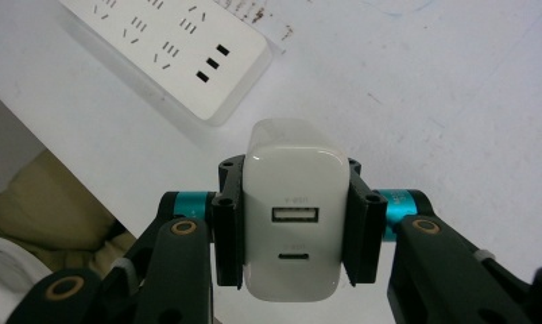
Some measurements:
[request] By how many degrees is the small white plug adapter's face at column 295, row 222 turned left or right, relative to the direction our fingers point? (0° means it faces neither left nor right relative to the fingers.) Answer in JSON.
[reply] {"direction": "none", "degrees": 0}
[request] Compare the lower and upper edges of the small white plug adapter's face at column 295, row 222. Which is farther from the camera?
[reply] the lower edge
